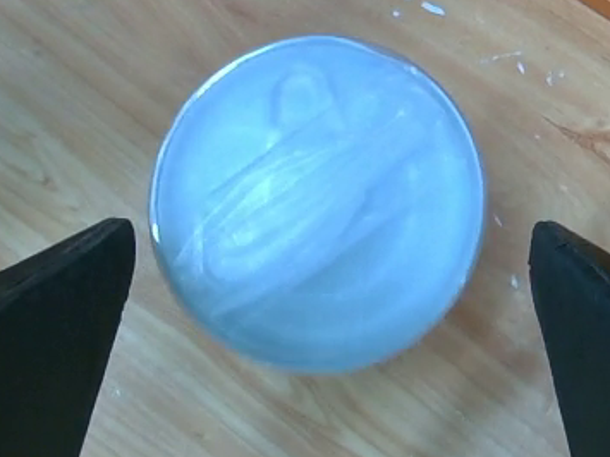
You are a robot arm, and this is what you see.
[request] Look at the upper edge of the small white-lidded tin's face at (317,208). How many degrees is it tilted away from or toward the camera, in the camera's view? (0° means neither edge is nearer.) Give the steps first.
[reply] Normal (right, down, forward): [-0.17, -0.02, -0.99]
Result: 3 degrees away
